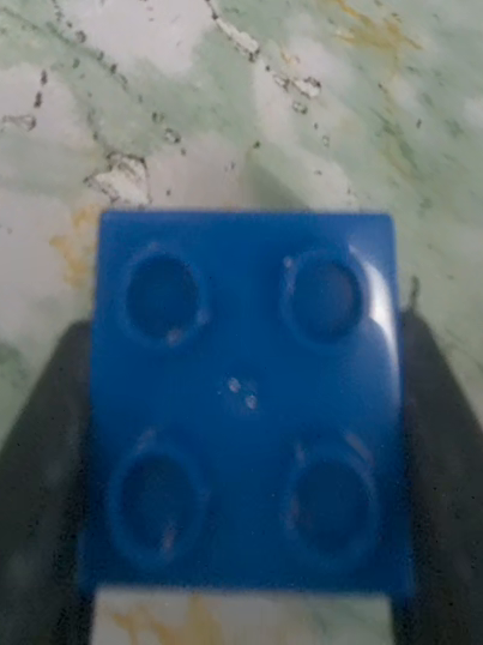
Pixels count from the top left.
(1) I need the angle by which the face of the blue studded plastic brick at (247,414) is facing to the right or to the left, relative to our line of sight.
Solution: 0°
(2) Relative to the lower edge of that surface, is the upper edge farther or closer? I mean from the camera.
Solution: closer
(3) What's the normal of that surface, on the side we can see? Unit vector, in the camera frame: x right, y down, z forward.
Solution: (0.00, 0.15, -0.99)
